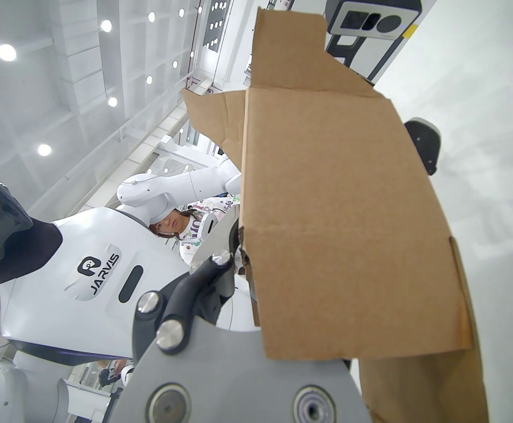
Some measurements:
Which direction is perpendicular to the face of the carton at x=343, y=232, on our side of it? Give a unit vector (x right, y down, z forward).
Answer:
[0.02, -0.43, -0.90]
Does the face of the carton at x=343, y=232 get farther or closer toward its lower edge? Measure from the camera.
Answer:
closer
